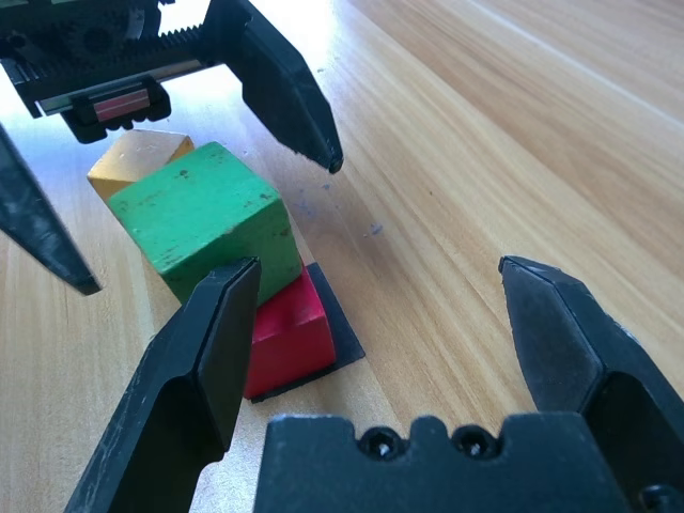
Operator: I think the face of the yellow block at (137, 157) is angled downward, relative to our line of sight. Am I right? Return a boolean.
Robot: False
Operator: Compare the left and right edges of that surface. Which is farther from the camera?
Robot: The left edge.
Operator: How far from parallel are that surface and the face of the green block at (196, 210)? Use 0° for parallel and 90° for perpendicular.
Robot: 2 degrees.
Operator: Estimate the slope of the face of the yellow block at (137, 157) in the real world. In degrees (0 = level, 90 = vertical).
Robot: 2 degrees.
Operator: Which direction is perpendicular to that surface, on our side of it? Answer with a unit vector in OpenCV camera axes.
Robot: x=-0.10, y=-0.60, z=-0.79
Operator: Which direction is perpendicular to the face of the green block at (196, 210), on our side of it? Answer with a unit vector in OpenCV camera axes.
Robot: x=-0.07, y=-0.62, z=-0.78
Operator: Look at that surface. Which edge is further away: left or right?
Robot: The left edge.
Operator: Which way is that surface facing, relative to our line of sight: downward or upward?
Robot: Upward.
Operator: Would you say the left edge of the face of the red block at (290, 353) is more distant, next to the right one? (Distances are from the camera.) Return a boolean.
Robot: False
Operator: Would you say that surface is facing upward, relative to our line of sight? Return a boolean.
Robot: False
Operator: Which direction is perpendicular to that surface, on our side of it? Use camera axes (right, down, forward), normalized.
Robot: x=0.38, y=0.68, z=-0.63
